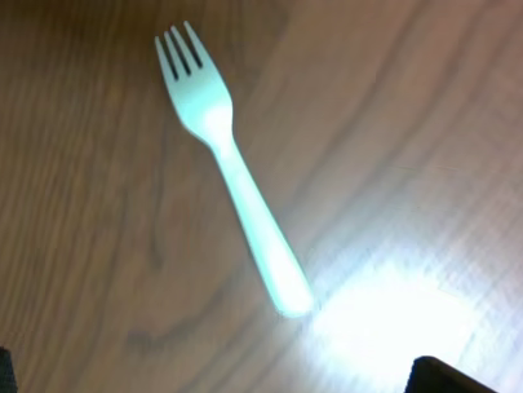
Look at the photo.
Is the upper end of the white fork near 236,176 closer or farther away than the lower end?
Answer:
closer
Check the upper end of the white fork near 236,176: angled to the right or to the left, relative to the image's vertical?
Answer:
to the left
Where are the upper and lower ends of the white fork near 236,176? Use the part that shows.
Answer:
168,29 and 300,315
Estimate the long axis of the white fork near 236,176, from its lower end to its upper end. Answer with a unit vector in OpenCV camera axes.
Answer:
[-0.38, -0.86, -0.34]
